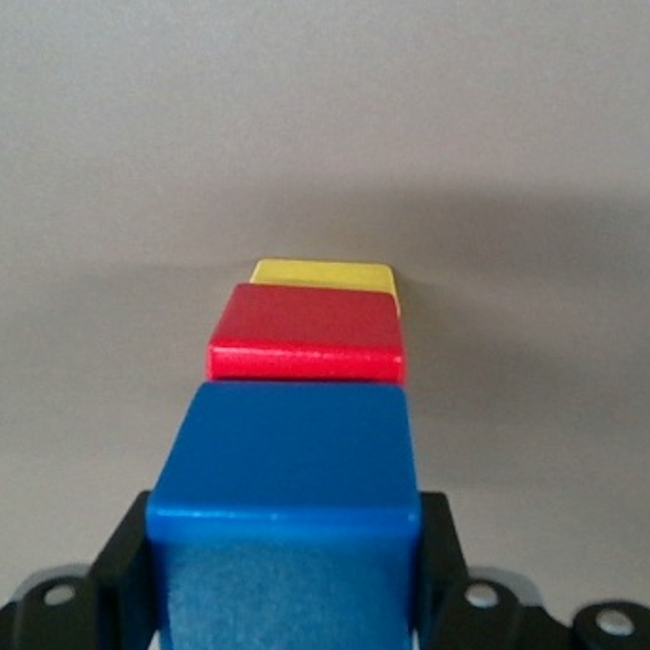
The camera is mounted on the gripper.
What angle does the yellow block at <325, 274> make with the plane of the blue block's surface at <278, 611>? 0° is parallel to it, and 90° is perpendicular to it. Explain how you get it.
Ends: left <250, 270>; right <399, 277>
Axis, right to left (right, down, forward): [-1.00, -0.05, -0.02]
Other normal: [-0.05, 0.35, -0.94]
Result: 3 degrees.

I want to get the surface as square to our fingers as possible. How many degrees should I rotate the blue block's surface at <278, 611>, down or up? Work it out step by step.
Normal (right, down, forward): [-0.05, 0.35, -0.94]
Fingers: [0.02, -0.19, 0.98]
Result: Turn it up by 9 degrees.

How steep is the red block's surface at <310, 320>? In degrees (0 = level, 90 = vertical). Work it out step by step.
Normal (right, down, forward): [0.08, -0.94, -0.32]
Up: [-0.02, 0.36, -0.93]
Result: 88 degrees.

